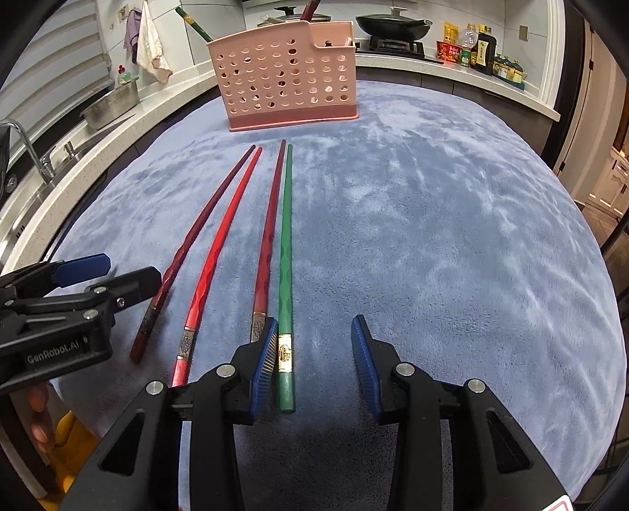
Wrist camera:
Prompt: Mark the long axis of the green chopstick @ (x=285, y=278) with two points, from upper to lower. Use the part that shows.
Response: (x=290, y=144) and (x=287, y=412)

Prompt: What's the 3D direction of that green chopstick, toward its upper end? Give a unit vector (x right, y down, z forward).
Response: x=-0.06, y=-0.78, z=0.62

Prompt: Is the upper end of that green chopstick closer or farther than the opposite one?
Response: farther

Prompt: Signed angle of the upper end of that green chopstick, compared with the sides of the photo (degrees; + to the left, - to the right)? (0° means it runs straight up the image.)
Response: -1

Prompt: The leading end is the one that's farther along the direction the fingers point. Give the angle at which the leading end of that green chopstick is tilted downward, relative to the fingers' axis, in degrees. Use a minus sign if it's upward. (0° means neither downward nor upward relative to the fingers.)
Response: -39

